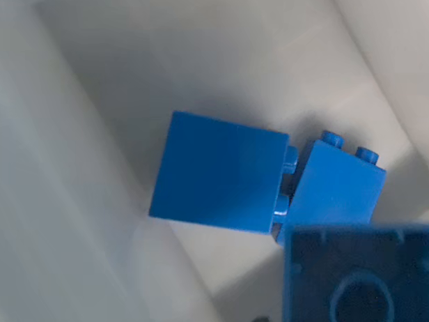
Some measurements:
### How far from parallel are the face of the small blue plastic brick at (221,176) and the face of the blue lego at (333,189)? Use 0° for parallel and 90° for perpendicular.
7 deg

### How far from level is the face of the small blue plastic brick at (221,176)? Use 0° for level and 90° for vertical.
2 deg

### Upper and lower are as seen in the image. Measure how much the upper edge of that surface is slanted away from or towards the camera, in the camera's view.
5 deg towards

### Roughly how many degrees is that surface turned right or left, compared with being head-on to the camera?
2 deg left

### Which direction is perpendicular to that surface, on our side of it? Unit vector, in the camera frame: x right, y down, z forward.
[-0.05, 0.06, -1.00]

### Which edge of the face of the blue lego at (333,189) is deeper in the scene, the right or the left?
Right

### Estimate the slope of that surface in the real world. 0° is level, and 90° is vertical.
5 deg

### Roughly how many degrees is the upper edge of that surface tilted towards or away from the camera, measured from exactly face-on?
7 deg towards

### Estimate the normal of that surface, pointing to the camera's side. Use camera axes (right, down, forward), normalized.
[0.07, 0.07, -0.99]

